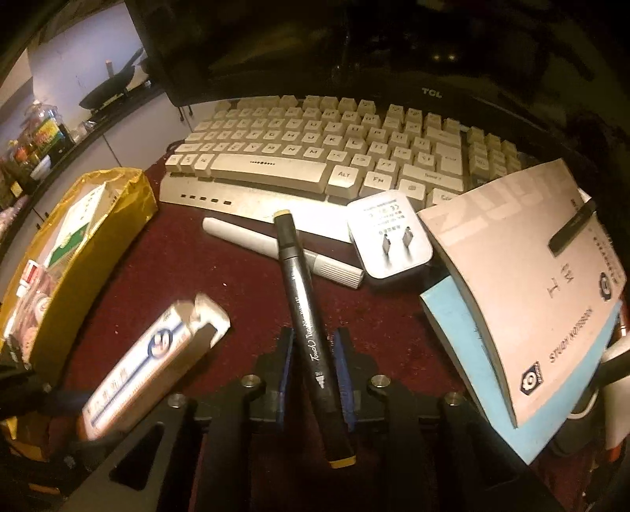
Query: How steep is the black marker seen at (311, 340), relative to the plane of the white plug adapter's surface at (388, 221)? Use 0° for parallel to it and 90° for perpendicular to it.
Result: 7 degrees
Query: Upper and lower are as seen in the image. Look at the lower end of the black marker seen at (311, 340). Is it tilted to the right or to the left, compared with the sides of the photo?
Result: to the right
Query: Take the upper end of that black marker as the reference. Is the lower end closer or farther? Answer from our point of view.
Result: closer
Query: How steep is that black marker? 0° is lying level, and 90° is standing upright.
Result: 6 degrees
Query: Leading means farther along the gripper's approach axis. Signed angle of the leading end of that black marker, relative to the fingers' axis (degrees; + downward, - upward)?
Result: -48
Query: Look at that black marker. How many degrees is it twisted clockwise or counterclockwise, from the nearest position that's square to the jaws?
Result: 17 degrees counterclockwise
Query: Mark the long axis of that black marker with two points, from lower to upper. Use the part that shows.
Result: (343, 467) and (281, 210)
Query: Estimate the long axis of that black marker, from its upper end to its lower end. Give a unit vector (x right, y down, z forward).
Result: x=0.23, y=0.84, z=-0.49
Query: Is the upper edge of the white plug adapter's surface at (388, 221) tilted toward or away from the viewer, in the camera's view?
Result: away from the viewer
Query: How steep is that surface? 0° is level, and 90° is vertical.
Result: 17 degrees
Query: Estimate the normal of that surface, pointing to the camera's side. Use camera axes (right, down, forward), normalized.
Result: x=-0.21, y=-0.33, z=-0.92
